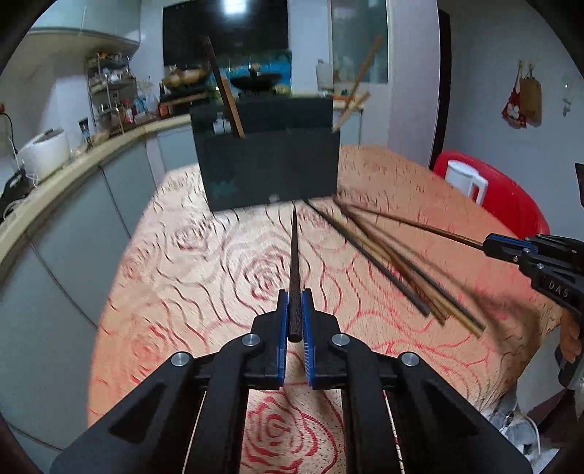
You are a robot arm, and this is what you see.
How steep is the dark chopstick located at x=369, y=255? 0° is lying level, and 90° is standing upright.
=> 0 degrees
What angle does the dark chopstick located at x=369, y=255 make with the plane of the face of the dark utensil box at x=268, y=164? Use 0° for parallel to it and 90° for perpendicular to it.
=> 75 degrees
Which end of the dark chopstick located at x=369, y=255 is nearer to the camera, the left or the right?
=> The right end
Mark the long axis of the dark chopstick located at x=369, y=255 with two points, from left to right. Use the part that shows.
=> x=305, y=199 and x=429, y=315
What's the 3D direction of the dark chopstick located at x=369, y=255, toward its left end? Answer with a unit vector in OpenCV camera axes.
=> x=-0.44, y=-0.54, z=0.71
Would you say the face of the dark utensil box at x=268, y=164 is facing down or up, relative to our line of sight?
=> Down
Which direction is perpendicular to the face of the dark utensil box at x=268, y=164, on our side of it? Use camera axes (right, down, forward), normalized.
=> x=0.20, y=0.62, z=-0.76
